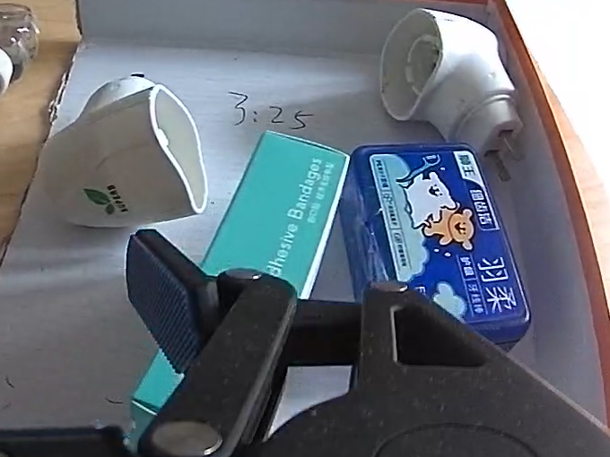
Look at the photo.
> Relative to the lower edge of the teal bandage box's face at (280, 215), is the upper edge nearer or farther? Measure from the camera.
farther
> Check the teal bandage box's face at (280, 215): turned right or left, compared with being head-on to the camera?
right
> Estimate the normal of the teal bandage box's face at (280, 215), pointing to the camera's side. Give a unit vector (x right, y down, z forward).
x=0.16, y=-0.58, z=-0.80
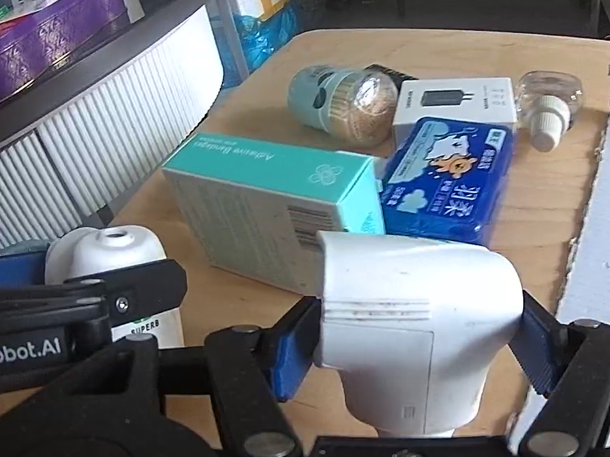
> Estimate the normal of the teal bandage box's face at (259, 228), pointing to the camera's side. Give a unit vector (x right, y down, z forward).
x=-0.48, y=0.68, z=-0.56
